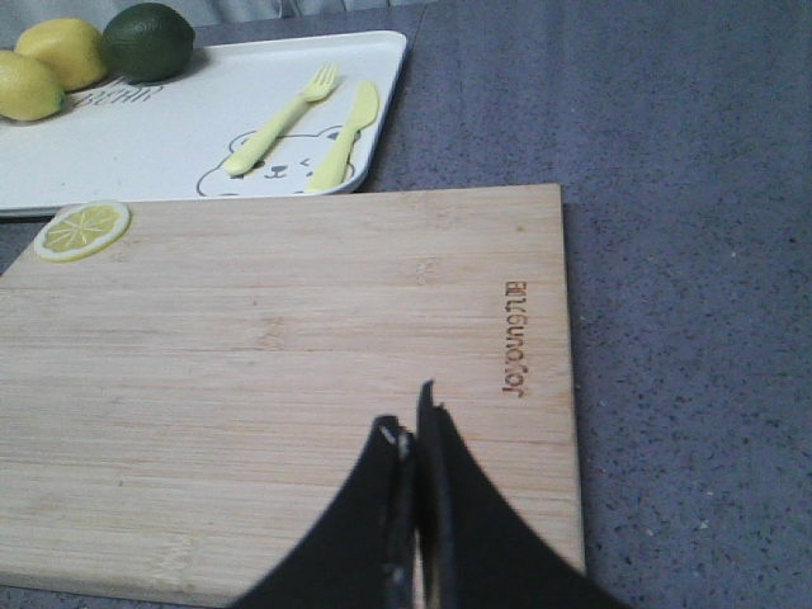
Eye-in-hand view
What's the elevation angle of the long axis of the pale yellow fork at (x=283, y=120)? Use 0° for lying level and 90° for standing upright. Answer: 0°
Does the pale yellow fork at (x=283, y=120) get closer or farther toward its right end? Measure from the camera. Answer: farther
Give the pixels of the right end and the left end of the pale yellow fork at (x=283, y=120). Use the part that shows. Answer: (x=338, y=67) and (x=228, y=172)
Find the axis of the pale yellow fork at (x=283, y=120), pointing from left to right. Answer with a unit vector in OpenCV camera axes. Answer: [0.38, -0.67, 0.64]
